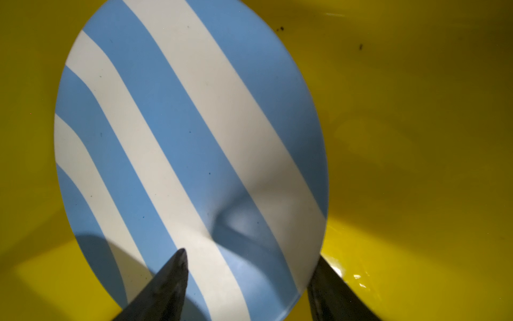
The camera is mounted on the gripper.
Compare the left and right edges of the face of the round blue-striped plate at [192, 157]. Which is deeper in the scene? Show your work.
Normal (right, down, forward): x=-0.34, y=0.16, z=-0.93
Result: left
